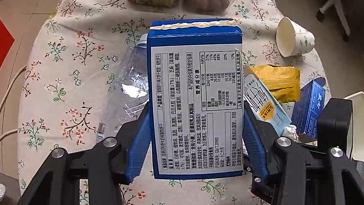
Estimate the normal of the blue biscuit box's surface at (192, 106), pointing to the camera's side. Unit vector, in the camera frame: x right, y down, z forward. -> x=-0.05, y=0.16, z=-0.99
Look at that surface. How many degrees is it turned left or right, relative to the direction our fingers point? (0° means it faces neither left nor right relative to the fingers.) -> Right by 1 degree
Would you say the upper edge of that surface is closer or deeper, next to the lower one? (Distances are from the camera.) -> Closer
